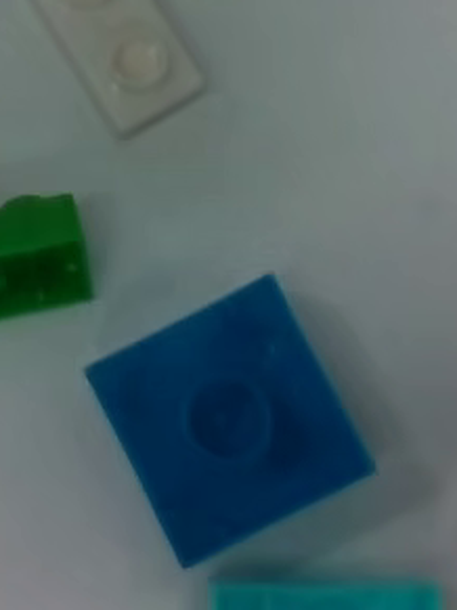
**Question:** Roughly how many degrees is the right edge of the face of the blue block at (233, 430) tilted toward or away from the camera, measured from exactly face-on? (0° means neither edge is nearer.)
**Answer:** 6 degrees away

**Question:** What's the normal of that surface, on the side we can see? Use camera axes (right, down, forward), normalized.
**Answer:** [0.10, -0.10, -0.99]

